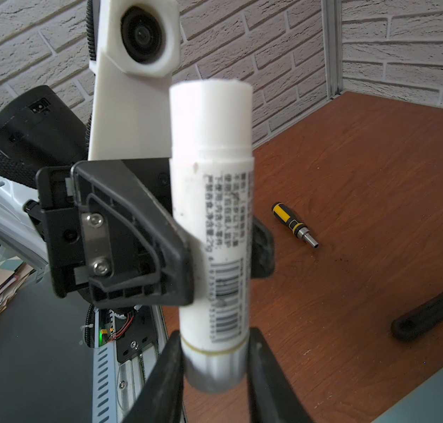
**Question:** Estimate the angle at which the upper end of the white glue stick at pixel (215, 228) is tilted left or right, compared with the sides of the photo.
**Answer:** 2 degrees left

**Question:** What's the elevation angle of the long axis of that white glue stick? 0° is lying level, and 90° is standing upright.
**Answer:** 57 degrees

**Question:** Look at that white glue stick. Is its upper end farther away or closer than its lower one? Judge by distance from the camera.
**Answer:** closer

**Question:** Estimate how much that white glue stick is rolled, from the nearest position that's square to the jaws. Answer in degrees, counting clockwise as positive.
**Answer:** -2

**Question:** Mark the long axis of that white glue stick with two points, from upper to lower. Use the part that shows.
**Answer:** (211, 79) and (220, 392)

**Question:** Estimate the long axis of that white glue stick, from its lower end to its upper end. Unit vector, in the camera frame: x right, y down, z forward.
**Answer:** (-0.02, -0.97, -0.24)

